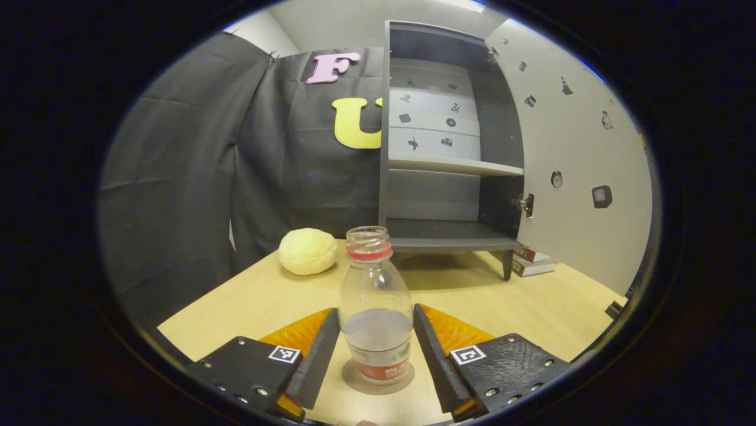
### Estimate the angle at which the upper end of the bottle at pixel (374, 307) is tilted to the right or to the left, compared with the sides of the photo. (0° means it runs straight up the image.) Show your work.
Ends: upper (366, 226); lower (383, 384)
Result: left by 6°

